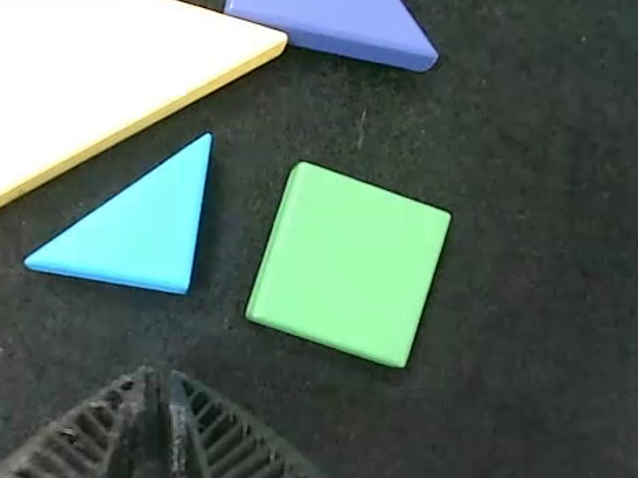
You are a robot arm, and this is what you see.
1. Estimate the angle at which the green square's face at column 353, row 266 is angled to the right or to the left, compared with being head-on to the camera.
To the right by 18 deg
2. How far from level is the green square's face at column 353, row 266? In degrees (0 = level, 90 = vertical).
1 deg
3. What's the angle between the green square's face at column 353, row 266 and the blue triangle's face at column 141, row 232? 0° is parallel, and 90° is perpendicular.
3 deg
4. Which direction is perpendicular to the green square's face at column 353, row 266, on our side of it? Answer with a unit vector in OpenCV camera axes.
(0.25, -0.17, -0.95)
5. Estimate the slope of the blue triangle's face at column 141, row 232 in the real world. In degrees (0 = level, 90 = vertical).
3 deg
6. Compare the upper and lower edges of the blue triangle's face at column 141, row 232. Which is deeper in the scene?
The upper edge
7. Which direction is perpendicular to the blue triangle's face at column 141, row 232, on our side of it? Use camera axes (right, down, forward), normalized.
(0.24, -0.21, -0.95)
